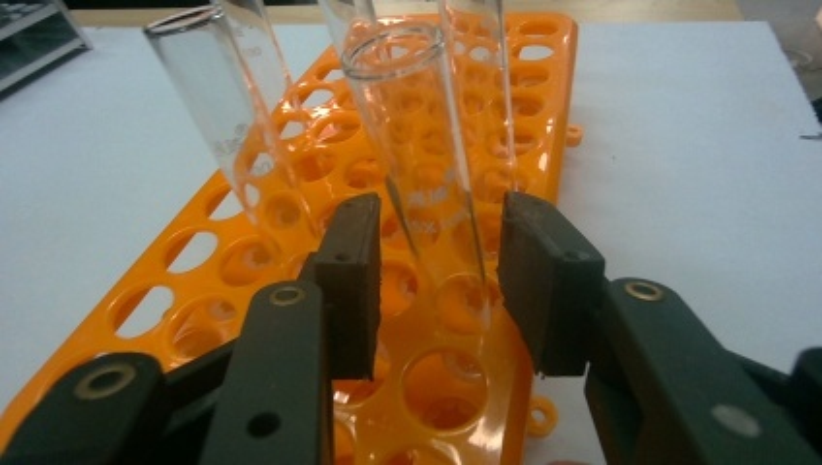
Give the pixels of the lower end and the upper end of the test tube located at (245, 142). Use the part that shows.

(298, 249) and (181, 12)

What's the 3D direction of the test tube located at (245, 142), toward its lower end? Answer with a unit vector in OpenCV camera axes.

(0.05, 0.57, 0.82)

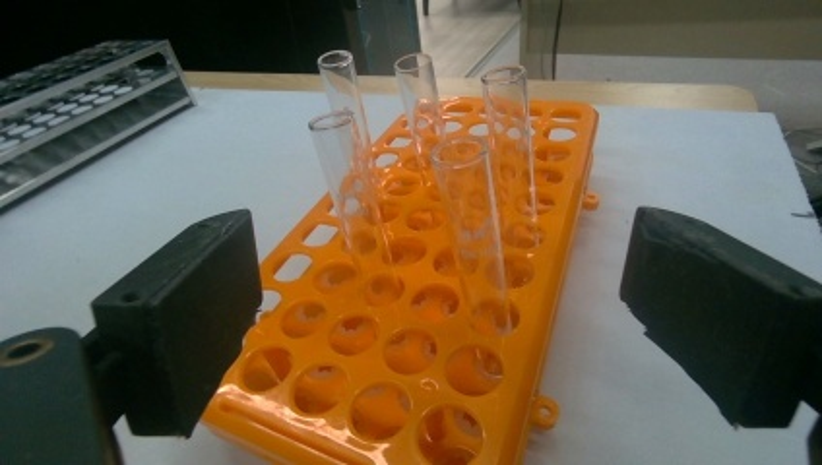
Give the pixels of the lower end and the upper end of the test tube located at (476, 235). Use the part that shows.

(495, 335) and (457, 137)

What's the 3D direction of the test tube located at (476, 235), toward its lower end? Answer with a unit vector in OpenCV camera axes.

(0.24, 0.87, 0.44)

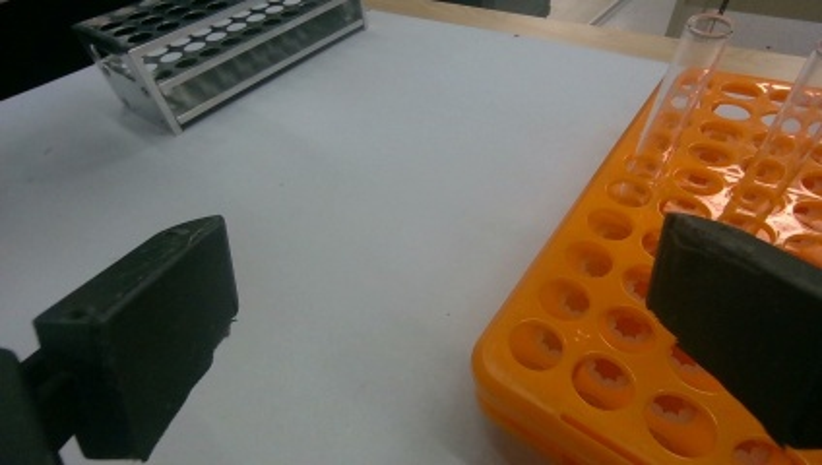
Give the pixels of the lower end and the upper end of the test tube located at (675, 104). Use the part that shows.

(640, 179) and (717, 15)

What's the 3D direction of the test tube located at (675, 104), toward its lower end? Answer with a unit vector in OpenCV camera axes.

(0.16, 0.53, 0.83)

